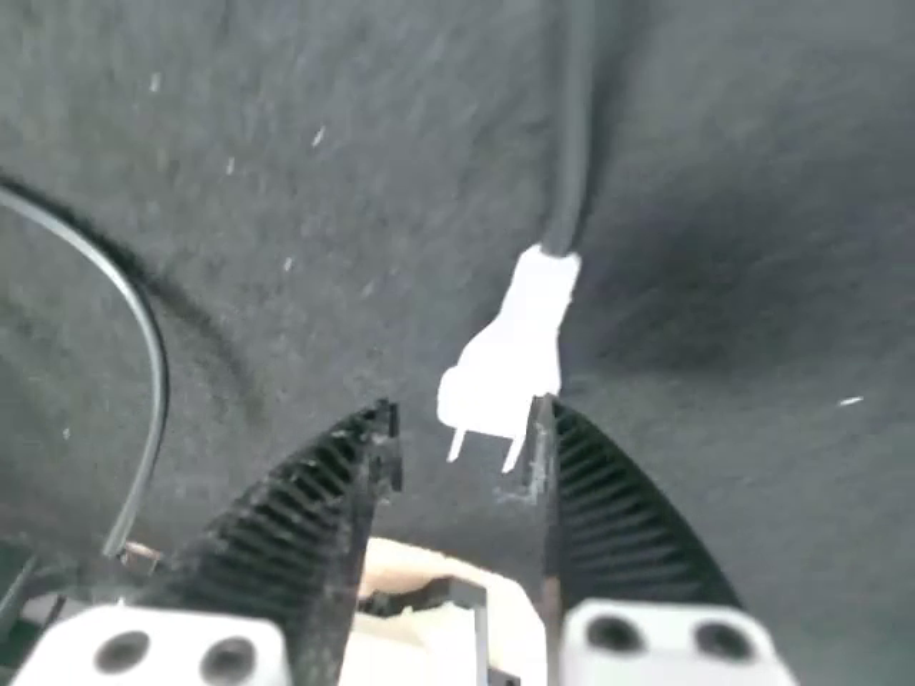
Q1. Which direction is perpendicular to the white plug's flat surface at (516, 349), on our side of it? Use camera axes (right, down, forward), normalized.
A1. (-0.08, 0.62, -0.78)

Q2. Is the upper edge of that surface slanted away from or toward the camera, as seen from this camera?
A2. toward

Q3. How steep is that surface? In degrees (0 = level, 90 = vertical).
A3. 2 deg

